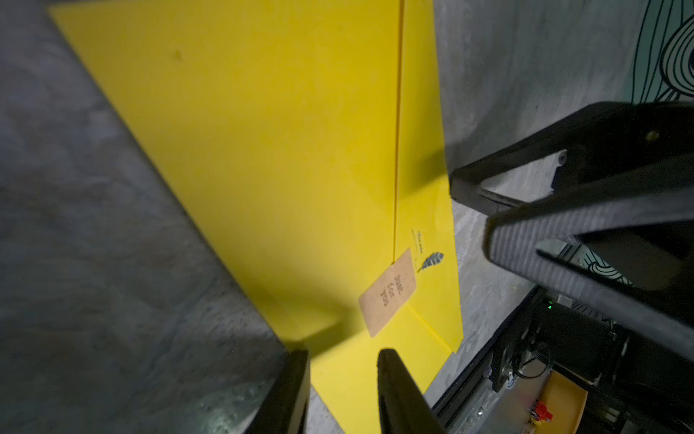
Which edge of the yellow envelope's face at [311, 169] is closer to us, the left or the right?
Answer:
The left edge.
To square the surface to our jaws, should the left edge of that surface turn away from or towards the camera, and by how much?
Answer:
Turn it away from the camera by 36°.
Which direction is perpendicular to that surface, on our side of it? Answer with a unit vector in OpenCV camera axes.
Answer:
x=0.60, y=0.24, z=-0.76
